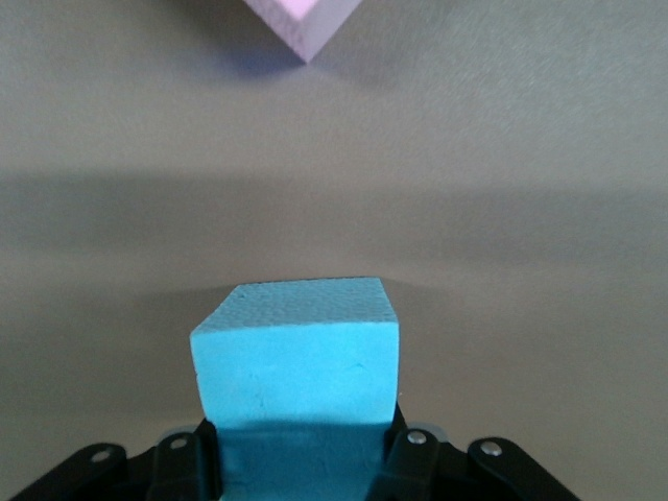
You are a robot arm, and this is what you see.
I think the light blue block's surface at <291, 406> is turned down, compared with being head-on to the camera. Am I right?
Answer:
Yes.
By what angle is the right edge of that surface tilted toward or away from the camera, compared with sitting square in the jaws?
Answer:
0°.
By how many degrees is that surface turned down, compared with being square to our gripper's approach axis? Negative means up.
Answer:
9
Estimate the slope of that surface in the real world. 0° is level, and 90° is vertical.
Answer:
1°.
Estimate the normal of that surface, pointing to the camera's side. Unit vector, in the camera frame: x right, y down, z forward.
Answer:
x=0.00, y=0.26, z=-0.97
